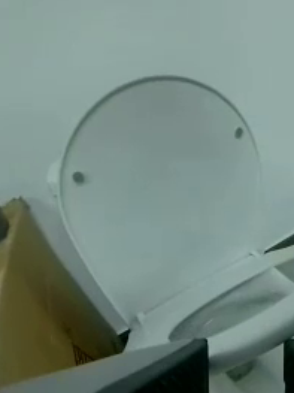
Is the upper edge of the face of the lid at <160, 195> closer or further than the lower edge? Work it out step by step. Normal (right, down, forward): (0.25, 0.24, -0.94)
Result: Closer.
